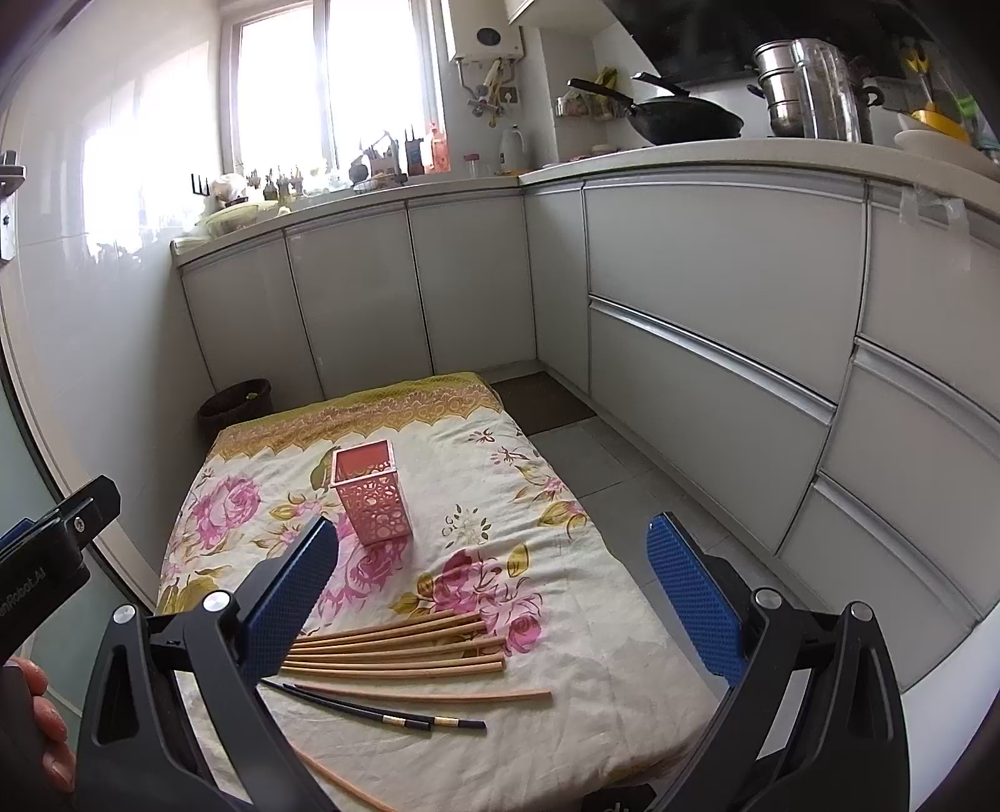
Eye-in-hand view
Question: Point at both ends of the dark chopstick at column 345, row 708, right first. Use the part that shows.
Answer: column 431, row 726 and column 261, row 679

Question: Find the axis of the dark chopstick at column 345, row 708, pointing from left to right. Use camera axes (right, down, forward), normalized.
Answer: (0.99, -0.06, -0.14)

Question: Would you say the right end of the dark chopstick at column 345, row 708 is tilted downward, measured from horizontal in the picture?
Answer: Yes

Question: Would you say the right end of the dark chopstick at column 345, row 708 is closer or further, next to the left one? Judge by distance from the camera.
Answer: Closer

